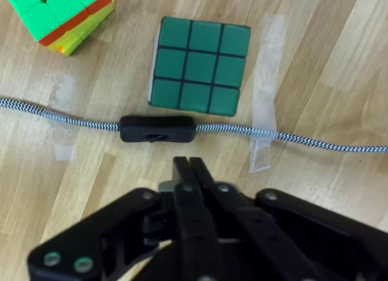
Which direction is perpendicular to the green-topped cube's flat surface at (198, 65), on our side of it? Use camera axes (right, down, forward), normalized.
x=0.22, y=0.15, z=-0.96
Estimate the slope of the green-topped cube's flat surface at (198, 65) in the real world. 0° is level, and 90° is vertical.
2 deg
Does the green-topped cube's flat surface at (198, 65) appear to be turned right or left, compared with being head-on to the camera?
right
